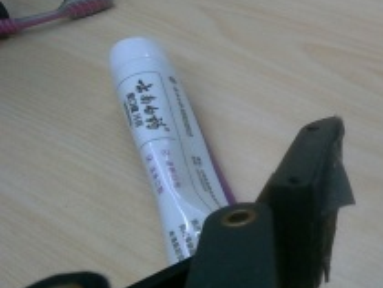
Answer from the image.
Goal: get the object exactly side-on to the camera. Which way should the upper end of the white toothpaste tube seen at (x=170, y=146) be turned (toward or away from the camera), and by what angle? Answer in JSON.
{"turn": "toward", "degrees": 40}

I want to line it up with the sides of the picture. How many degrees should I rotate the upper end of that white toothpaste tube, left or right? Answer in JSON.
{"turn": "right", "degrees": 19}

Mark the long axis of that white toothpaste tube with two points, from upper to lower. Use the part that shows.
(x=133, y=38) and (x=206, y=250)

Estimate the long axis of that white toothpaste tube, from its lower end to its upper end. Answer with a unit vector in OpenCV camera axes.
(-0.27, -0.75, 0.60)

